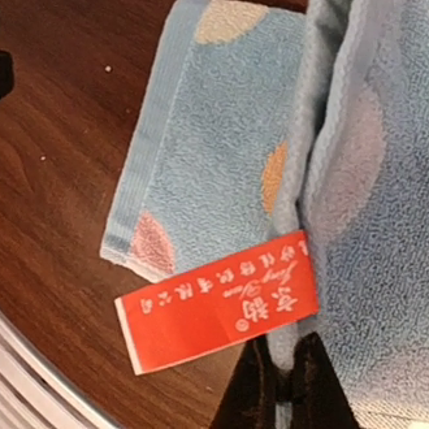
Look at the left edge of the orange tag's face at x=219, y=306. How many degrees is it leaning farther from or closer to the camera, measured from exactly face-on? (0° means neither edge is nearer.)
Farther by 6°.
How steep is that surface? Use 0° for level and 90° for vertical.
20°.
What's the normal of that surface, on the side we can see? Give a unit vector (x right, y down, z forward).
[-0.11, -0.07, -0.99]
